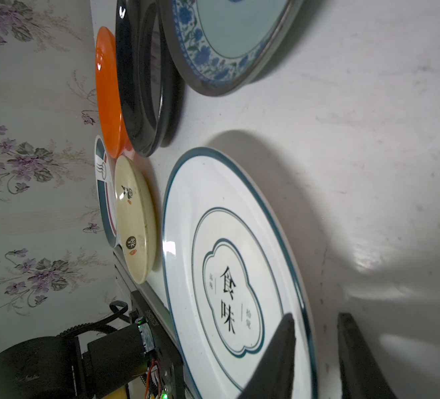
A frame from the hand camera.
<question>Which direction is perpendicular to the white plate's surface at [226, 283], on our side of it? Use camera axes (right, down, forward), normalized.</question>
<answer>[-0.88, 0.11, -0.46]</answer>
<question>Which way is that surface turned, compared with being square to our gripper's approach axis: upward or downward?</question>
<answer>Up.</answer>
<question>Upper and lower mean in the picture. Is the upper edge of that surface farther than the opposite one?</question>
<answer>No.</answer>
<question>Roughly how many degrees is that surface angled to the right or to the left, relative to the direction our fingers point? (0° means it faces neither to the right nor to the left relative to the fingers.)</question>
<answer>41° left.</answer>
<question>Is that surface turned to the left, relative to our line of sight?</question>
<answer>Yes.</answer>
